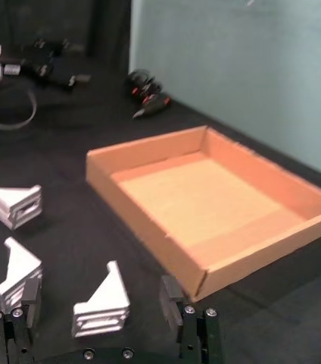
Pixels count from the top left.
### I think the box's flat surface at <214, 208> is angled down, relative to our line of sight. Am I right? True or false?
false

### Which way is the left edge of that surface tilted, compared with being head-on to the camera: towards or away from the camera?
towards the camera

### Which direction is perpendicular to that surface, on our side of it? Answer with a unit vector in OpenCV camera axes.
[0.21, -0.81, -0.55]

